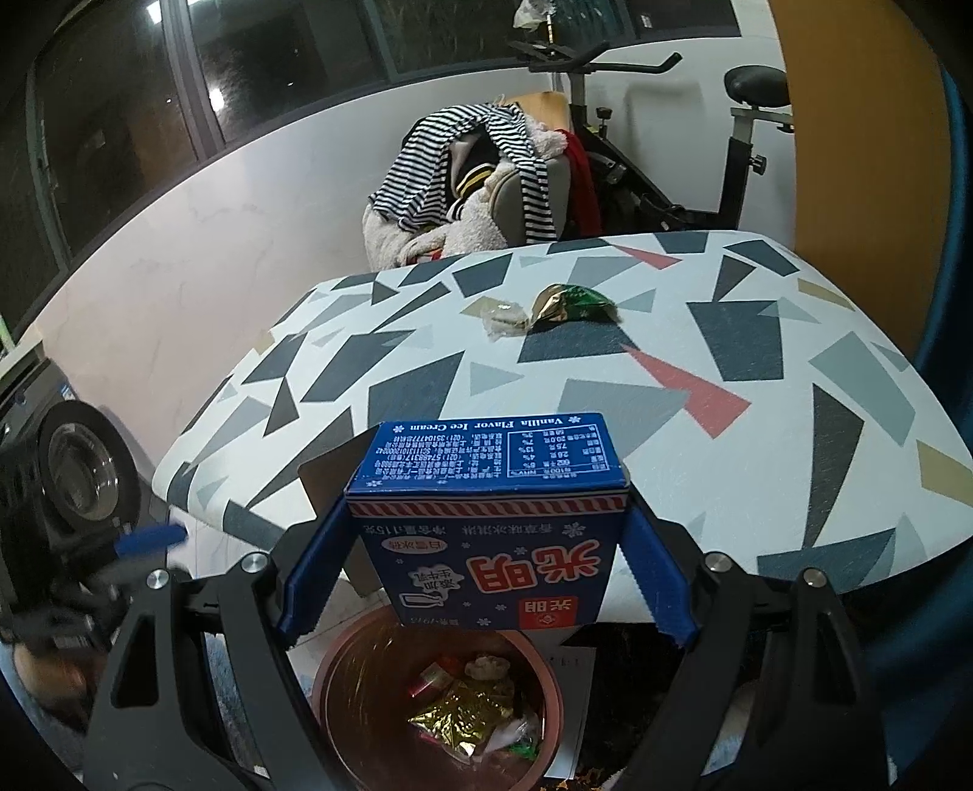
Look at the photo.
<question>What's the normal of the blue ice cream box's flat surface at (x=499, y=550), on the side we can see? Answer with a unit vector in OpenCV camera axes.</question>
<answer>(-0.04, 0.39, -0.92)</answer>
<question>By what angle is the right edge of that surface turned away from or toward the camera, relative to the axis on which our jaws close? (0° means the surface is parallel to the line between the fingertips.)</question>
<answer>2 degrees toward</answer>
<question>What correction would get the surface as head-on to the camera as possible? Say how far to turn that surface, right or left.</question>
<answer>turn it 1 degree right</answer>
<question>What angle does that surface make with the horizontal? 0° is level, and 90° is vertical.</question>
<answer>73 degrees</answer>
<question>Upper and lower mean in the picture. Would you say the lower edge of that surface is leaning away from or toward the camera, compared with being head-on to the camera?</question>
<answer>away</answer>
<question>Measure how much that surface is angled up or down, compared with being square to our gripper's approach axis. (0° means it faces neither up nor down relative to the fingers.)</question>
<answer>7 degrees down</answer>
